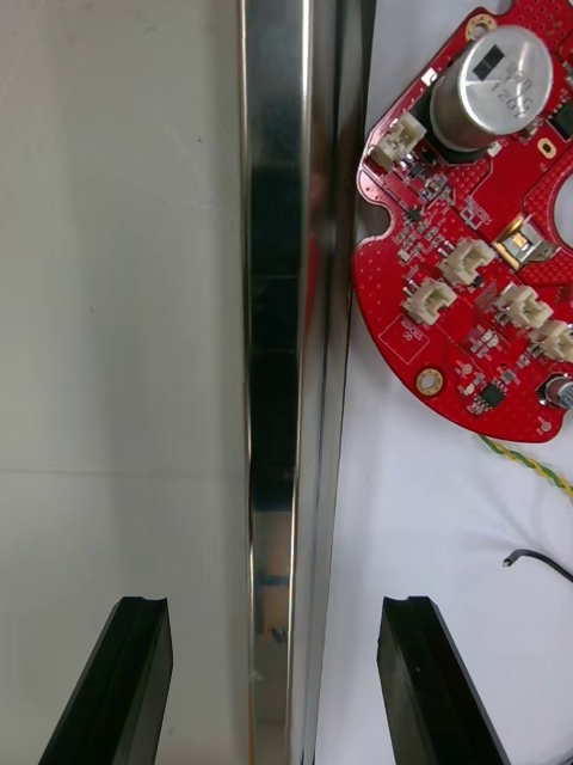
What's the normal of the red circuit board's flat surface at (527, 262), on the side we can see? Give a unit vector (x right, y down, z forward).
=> x=0.06, y=0.25, z=-0.97
